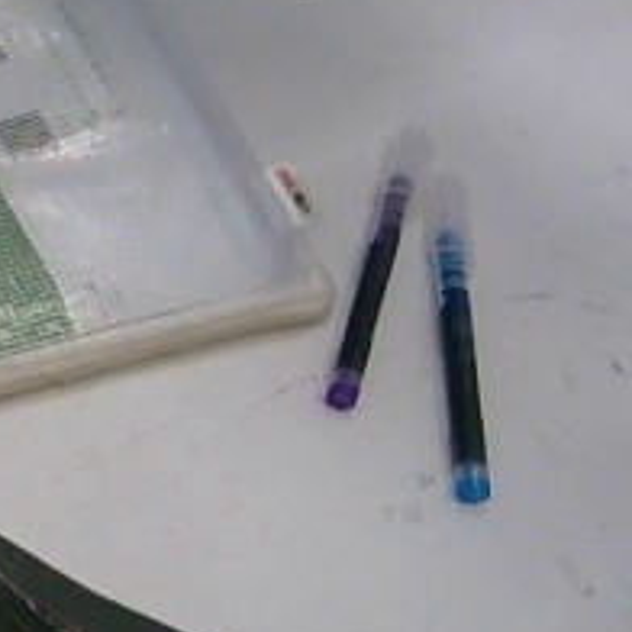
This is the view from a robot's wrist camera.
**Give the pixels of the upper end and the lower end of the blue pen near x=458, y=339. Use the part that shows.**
x=444, y=175 and x=471, y=504

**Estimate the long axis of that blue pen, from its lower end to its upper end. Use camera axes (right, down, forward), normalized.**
x=-0.01, y=-0.77, z=0.63

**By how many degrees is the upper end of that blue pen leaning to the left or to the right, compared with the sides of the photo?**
Left by 5 deg

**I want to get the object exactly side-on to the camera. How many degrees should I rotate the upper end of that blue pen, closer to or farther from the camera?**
Turn it closer to the camera by 39 deg

